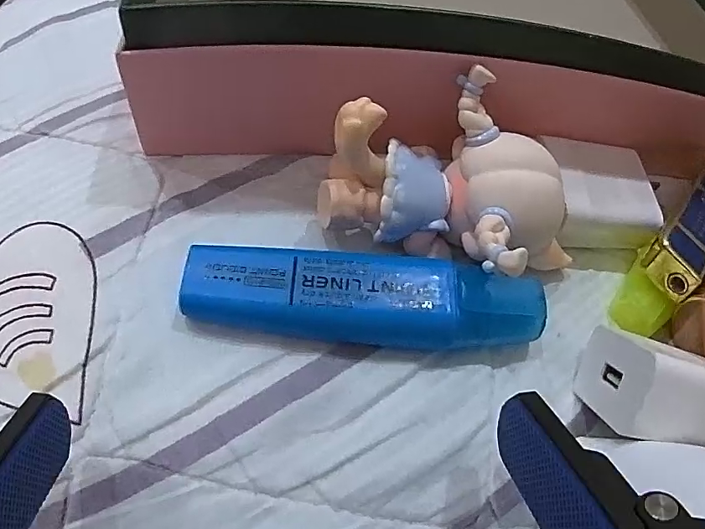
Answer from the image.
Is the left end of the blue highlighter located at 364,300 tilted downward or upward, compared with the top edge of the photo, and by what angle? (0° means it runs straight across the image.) 5° up
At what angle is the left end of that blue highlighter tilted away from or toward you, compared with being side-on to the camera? 7° toward
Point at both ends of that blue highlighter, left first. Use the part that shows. 180,282 and 546,315
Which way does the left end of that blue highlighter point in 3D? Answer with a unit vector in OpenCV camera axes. x=-0.99, y=-0.09, z=-0.07
